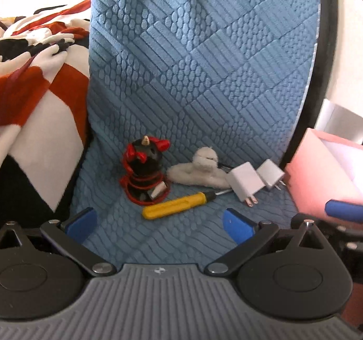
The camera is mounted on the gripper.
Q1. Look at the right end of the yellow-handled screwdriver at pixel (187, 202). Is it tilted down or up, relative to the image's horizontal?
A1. up

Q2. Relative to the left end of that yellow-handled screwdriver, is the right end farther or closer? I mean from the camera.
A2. farther

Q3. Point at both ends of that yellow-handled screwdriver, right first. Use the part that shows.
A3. (231, 189) and (142, 215)

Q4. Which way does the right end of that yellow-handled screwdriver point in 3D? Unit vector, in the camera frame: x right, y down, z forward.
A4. [0.87, -0.18, 0.46]

